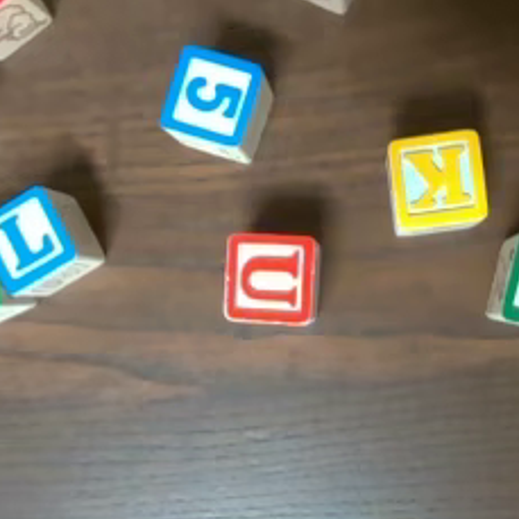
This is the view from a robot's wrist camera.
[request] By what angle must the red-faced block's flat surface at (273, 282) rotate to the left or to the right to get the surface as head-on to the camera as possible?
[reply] turn it right by 9°
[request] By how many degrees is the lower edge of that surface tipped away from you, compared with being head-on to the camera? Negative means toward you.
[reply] -1
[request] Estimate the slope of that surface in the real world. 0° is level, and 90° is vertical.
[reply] 1°
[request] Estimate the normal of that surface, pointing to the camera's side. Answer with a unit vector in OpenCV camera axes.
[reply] (-0.17, -0.06, -0.98)
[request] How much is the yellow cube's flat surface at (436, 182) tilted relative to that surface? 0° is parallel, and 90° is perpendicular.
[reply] 1°
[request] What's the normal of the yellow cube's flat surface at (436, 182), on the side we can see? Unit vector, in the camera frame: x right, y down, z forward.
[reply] (-0.16, -0.05, -0.99)
